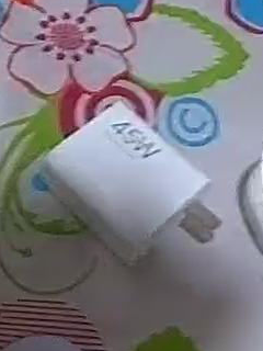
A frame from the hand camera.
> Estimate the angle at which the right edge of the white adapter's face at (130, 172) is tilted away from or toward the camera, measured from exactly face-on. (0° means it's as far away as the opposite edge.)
6° away from the camera
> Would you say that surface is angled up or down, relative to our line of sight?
Up
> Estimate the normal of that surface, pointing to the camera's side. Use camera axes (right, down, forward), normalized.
(0.10, -0.46, -0.88)
